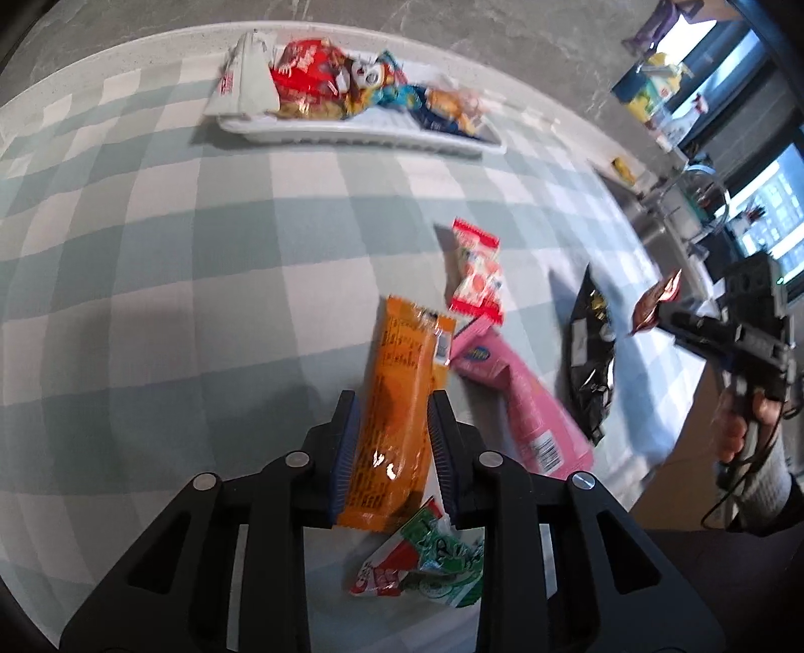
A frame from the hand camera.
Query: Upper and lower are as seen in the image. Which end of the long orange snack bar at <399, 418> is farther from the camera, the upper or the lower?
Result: upper
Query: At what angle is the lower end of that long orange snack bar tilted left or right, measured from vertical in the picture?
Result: left by 11°
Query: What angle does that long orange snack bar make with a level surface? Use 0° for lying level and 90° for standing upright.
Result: 2°
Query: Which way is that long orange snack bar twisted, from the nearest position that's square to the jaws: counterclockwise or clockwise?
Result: clockwise
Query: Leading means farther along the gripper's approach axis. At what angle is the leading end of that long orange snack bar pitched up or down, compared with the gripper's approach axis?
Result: up by 49°
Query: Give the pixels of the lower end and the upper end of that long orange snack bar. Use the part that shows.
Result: <375, 533> and <420, 301>
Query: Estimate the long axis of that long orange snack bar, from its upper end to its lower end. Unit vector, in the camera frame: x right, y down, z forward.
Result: (-0.18, 0.89, -0.42)
